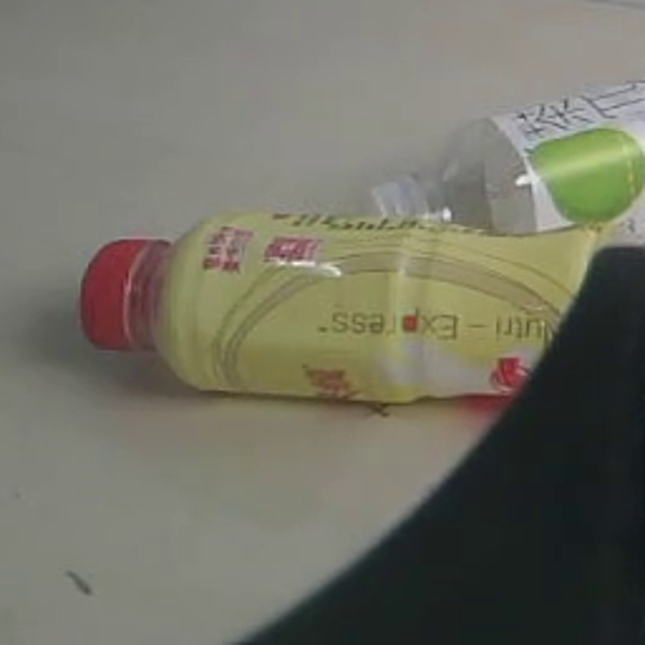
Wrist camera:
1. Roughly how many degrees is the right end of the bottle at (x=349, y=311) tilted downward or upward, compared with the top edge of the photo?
Downward by 2°.
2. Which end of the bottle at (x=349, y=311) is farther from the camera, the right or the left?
The left end.
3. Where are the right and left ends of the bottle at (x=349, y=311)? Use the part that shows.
(x=593, y=320) and (x=80, y=301)
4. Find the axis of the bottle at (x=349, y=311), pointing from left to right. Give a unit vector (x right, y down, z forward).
[0.92, 0.07, -0.39]
